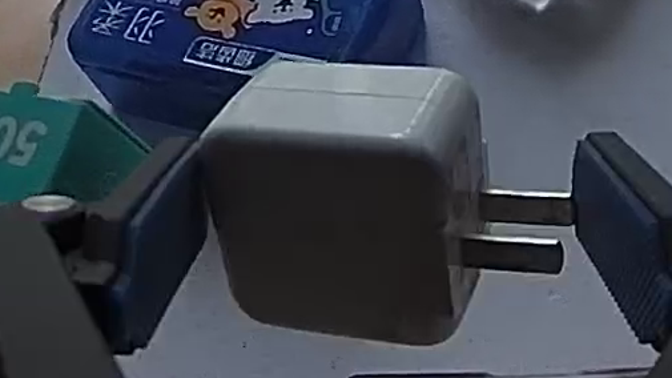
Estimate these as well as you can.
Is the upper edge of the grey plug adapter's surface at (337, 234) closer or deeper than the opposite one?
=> Closer
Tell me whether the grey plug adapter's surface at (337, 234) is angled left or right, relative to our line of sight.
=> Left
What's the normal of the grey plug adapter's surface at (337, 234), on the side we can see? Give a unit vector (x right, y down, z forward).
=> x=-0.30, y=0.58, z=-0.76
